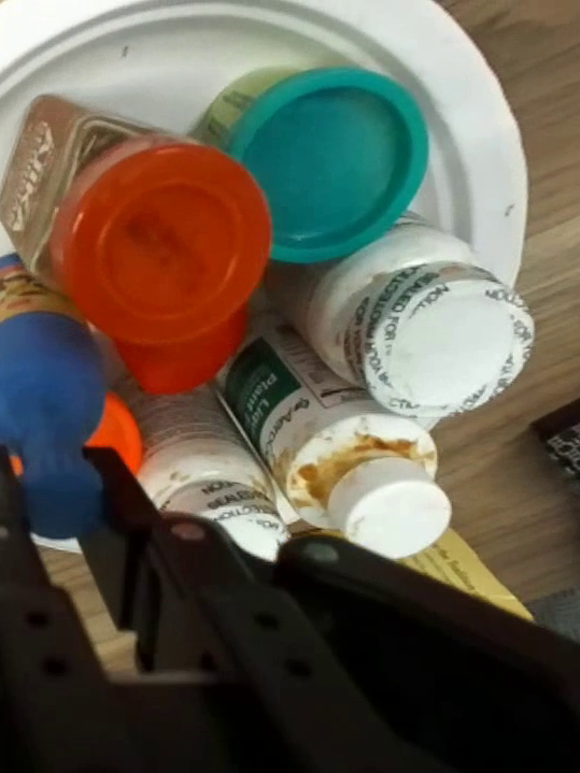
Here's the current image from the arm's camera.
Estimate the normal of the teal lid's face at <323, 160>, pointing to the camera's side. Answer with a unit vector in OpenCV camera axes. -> (0.35, 0.44, -0.83)
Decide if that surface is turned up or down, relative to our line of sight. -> Down
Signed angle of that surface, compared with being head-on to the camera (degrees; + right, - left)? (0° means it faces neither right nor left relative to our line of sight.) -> 23
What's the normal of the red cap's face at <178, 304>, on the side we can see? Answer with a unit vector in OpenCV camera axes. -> (0.34, 0.39, -0.86)
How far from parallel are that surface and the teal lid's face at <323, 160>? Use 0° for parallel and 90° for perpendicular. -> 4 deg
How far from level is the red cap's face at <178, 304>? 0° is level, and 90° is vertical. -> 5 deg
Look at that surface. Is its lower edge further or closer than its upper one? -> Further
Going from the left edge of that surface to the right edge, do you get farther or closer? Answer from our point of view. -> Farther
